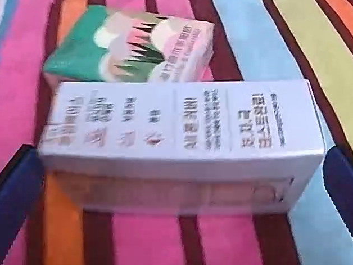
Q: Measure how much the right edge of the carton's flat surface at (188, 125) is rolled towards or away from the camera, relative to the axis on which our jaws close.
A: towards by 1°
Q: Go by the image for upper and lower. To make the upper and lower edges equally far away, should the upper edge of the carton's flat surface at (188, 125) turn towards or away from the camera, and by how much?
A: turn it towards the camera by 32°
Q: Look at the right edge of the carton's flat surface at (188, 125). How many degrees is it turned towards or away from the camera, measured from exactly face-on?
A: 0°
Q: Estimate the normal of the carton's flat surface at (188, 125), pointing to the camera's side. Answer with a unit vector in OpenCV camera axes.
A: [-0.03, -0.52, -0.86]
